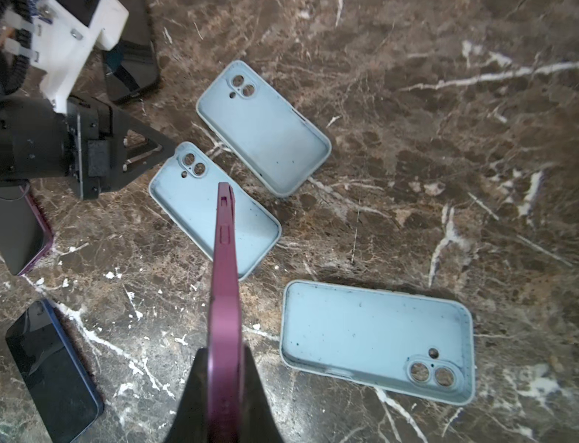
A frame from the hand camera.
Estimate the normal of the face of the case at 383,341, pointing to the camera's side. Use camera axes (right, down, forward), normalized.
(0.00, -0.15, -0.99)

